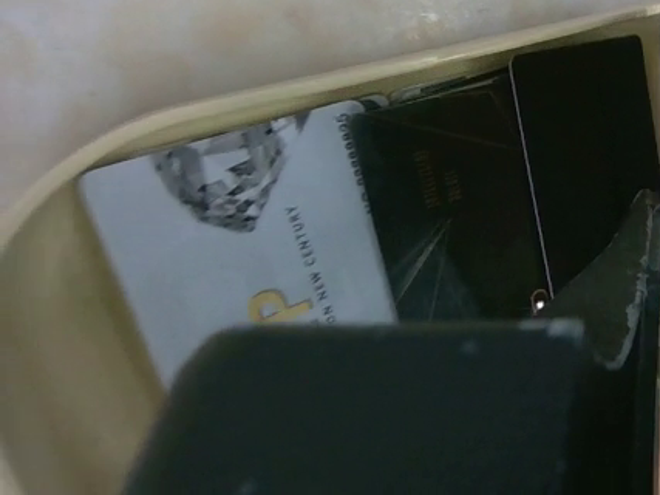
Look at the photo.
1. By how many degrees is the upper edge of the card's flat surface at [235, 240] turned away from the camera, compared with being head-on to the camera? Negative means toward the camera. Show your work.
Normal (right, down, forward): (0.22, 0.19, -0.96)
Result: -10
